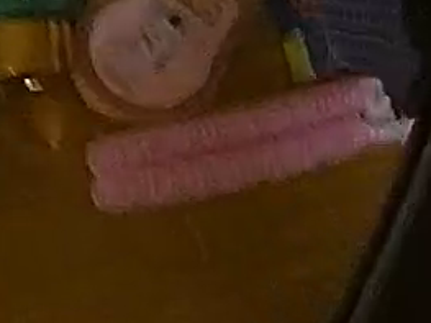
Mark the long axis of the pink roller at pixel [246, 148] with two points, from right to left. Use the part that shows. [400, 100] and [88, 183]
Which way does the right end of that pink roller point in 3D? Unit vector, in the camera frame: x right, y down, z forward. [0.94, -0.21, 0.27]
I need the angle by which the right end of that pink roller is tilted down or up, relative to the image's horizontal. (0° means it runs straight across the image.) 15° up
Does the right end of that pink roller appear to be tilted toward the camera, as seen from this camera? nope
